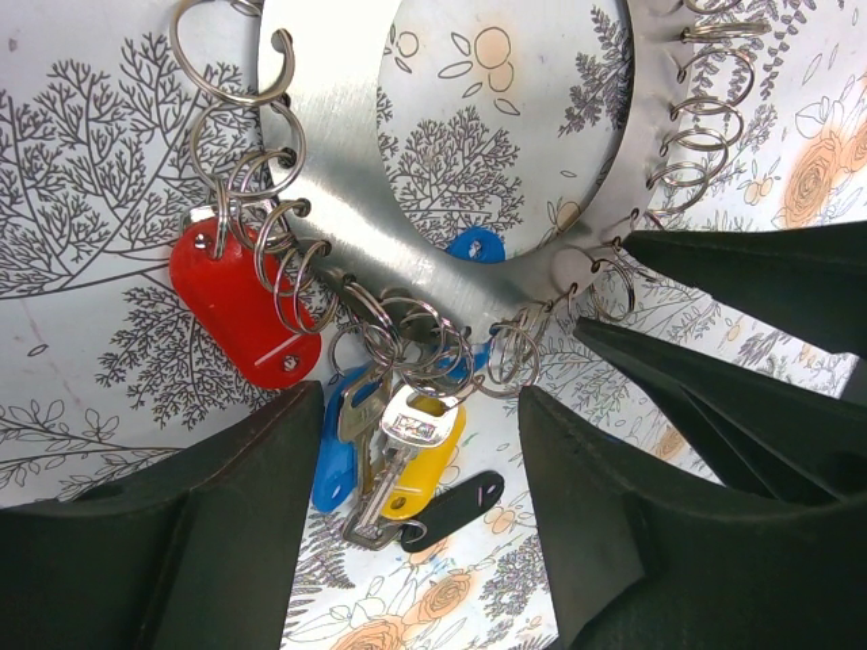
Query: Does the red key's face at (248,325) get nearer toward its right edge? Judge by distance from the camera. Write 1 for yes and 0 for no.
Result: 0
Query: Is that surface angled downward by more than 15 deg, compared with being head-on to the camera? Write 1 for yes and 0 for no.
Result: 1
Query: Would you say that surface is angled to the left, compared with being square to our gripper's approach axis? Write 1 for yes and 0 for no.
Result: 0
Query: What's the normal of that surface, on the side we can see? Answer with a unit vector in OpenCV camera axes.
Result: (0.58, 0.42, -0.70)
